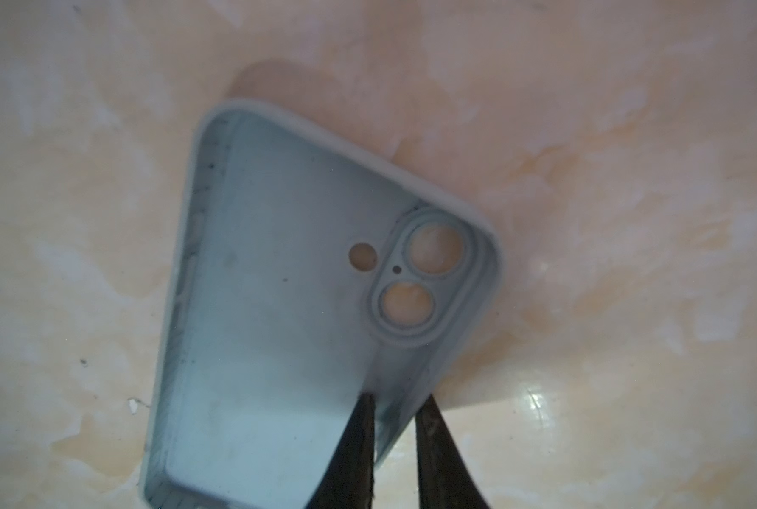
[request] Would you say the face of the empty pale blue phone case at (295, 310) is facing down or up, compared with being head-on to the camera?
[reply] down
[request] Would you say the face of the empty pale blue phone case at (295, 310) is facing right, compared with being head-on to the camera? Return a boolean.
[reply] false
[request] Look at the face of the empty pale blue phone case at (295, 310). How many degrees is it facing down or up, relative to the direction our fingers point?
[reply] up by 6 degrees
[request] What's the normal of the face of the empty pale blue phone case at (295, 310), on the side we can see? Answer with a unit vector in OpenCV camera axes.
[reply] (-0.11, 0.40, -0.91)
